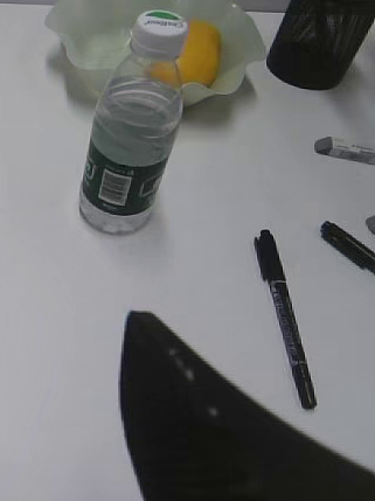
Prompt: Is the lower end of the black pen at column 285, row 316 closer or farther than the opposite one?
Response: closer

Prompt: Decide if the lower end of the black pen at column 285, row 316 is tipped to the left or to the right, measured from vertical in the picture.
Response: right

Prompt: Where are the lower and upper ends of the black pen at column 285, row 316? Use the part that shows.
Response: column 310, row 409 and column 263, row 230

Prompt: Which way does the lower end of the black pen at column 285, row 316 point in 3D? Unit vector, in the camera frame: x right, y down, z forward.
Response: x=0.10, y=0.80, z=-0.59

